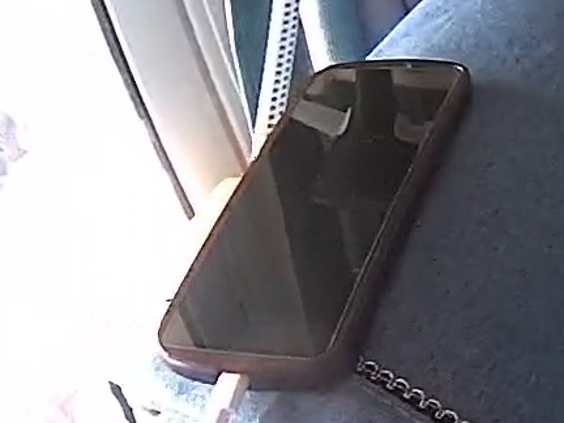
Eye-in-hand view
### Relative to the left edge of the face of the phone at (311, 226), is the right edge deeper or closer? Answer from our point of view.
Closer.

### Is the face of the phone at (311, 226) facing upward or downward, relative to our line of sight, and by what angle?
Up by 50 deg.

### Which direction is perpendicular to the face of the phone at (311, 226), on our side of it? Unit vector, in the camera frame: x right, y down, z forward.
x=-0.29, y=-0.75, z=-0.60

